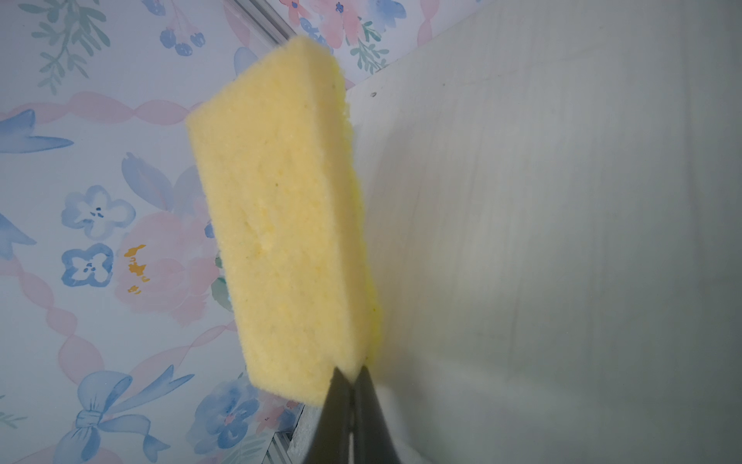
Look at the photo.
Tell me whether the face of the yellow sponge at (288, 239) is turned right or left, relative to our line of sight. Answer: left
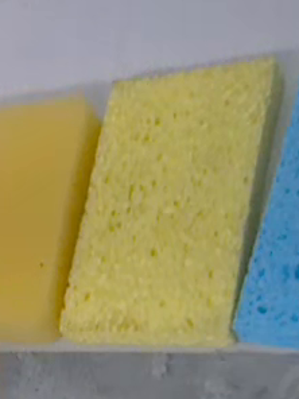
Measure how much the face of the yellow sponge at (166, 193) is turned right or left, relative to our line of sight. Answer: left by 21 degrees
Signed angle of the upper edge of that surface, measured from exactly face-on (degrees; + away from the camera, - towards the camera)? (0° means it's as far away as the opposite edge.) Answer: 31
